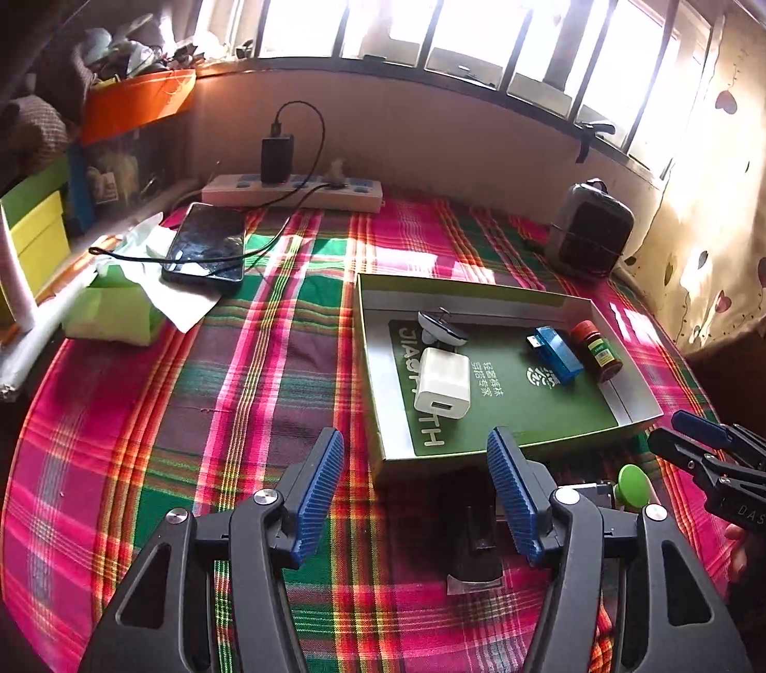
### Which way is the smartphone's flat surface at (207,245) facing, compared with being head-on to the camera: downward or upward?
Upward

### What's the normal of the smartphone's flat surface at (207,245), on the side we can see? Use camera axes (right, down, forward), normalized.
x=0.44, y=-0.72, z=-0.53

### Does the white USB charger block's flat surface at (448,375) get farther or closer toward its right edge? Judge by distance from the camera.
Farther

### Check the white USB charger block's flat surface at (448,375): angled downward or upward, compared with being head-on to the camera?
Upward

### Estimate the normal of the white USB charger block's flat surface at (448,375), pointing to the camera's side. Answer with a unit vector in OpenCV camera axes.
x=0.19, y=-0.72, z=-0.67

